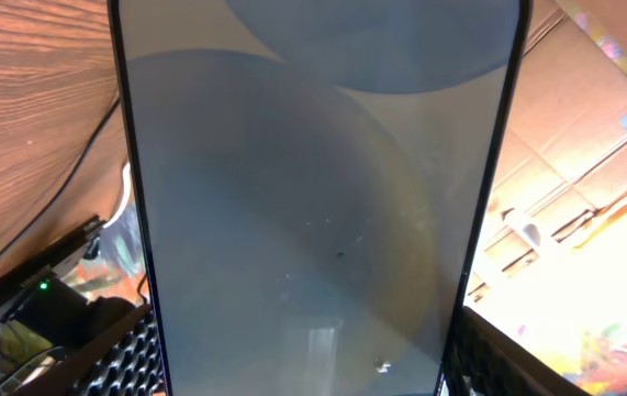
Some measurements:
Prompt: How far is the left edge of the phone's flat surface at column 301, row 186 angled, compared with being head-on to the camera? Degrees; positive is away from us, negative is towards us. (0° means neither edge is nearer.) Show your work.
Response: Normal (right, down, forward): (0.03, 0.30, -0.95)
Result: 0

